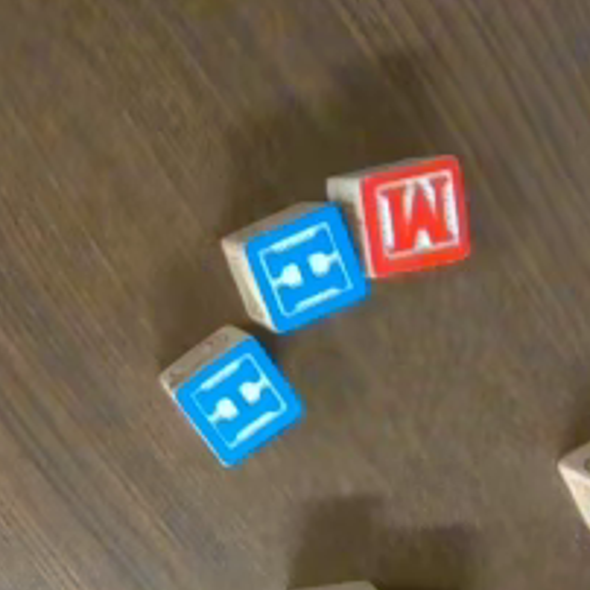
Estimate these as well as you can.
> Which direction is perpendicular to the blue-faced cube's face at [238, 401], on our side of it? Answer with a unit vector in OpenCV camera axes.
(0.29, 0.09, -0.95)
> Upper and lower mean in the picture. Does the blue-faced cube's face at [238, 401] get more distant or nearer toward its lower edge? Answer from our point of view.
more distant
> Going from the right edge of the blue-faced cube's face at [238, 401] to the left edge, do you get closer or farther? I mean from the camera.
closer
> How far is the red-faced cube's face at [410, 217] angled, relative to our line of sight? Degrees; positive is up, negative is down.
-2
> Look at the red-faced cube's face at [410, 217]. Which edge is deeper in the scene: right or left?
the right edge
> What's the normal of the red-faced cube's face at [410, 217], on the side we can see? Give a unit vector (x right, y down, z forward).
(0.28, 0.11, -0.95)
